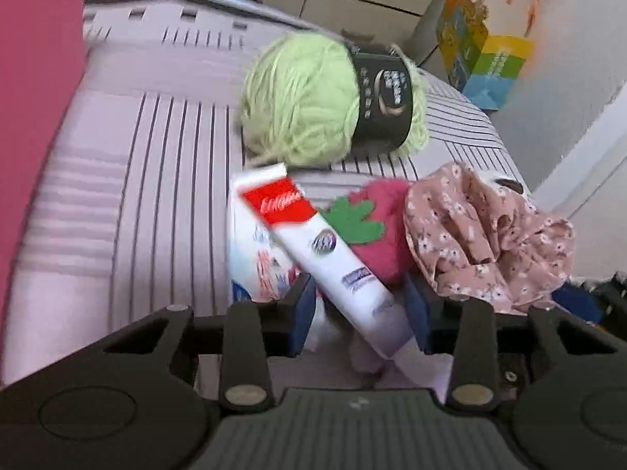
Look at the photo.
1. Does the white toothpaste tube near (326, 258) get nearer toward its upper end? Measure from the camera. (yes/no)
no
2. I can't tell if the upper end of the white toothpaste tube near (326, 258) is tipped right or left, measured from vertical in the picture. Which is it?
left
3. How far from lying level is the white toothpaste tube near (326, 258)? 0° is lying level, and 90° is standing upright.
11 degrees
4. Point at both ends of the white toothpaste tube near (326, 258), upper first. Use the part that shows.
(253, 165) and (402, 348)
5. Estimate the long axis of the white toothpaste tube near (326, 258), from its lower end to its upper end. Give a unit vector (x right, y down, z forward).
[-0.55, -0.67, 0.50]
